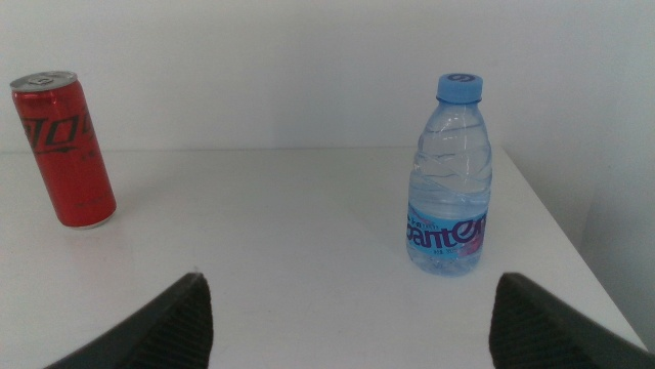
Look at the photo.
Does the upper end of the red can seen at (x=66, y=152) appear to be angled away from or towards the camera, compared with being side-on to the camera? towards
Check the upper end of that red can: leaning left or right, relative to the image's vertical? left
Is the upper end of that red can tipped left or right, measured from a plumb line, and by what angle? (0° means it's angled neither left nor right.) left by 2 degrees
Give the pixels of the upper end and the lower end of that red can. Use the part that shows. (x=39, y=73) and (x=93, y=227)
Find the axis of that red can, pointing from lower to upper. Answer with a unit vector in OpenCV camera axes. (-0.02, -0.85, -0.52)
